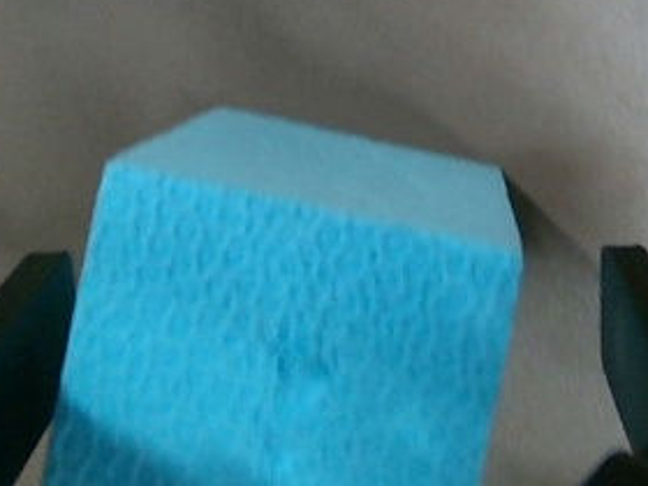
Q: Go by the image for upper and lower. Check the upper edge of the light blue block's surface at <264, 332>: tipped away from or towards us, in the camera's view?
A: towards
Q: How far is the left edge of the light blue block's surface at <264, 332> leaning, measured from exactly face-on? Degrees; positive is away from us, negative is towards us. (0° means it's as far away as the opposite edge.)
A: 11
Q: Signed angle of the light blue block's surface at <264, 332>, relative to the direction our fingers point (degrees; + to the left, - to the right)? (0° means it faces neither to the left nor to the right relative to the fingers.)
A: 3
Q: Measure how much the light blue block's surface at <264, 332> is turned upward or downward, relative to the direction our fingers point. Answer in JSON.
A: {"direction": "up", "degrees": 14}
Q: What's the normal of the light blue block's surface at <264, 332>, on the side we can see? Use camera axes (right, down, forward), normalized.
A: (-0.13, 0.20, -0.97)
